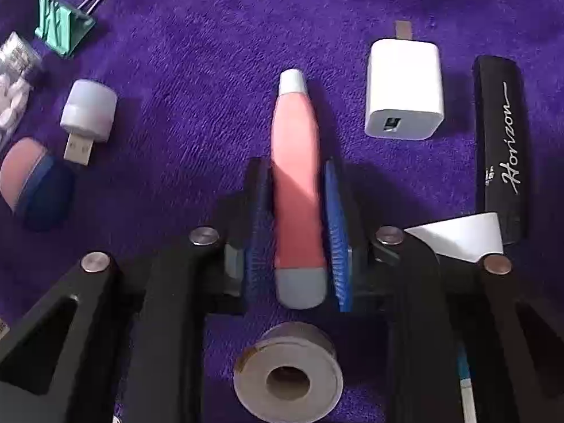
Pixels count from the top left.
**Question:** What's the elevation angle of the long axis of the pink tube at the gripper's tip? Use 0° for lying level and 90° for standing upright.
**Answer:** 0°

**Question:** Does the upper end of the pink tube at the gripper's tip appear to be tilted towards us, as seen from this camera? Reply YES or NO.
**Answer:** NO

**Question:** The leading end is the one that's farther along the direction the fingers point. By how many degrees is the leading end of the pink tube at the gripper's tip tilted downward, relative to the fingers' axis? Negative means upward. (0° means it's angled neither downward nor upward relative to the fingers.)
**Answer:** -45

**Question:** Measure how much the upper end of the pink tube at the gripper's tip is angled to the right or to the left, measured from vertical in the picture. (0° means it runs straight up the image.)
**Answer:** 3° left

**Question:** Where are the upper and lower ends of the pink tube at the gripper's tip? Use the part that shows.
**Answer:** (290, 69) and (303, 309)

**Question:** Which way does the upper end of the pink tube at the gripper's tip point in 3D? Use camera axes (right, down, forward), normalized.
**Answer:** [-0.04, -0.99, 0.16]

